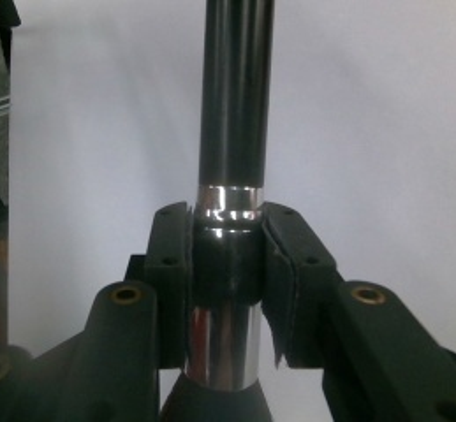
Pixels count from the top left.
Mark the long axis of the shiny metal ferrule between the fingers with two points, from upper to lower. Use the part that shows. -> (226,186) and (225,388)
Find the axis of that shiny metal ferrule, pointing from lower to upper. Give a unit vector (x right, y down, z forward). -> (0.00, -0.97, -0.26)
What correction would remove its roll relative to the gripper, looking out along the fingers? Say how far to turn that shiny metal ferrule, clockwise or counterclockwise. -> Turn it clockwise by 2 degrees
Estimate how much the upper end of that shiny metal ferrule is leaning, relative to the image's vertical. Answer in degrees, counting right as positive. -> 0
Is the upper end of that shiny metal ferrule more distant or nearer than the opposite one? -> Nearer
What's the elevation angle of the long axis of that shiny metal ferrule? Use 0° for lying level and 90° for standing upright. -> 43 degrees
